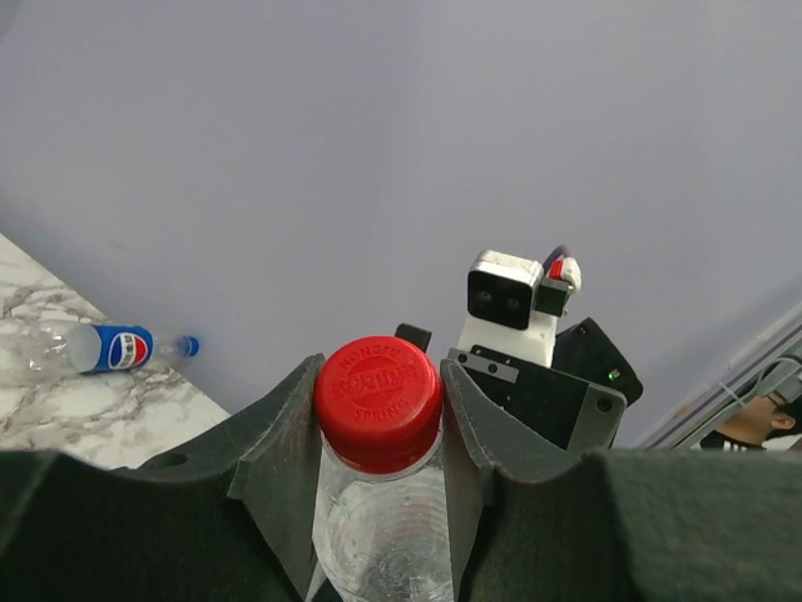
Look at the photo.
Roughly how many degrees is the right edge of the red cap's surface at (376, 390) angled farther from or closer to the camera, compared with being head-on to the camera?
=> 6 deg closer to the camera
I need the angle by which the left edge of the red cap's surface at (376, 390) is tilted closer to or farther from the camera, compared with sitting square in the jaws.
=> 3 deg farther from the camera
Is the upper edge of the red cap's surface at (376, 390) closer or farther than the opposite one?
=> Farther
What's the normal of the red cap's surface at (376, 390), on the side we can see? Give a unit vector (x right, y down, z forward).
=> (-0.05, -0.64, -0.77)
